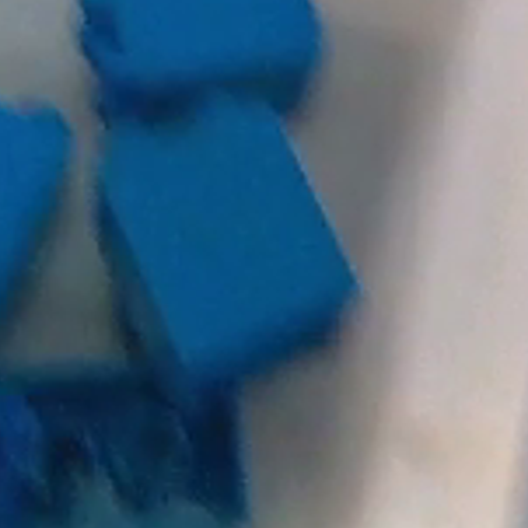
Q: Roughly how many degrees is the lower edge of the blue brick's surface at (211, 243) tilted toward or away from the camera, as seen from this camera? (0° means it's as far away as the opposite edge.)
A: 23 degrees toward.
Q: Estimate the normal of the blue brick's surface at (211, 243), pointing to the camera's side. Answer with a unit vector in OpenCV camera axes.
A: (0.09, -0.37, -0.92)
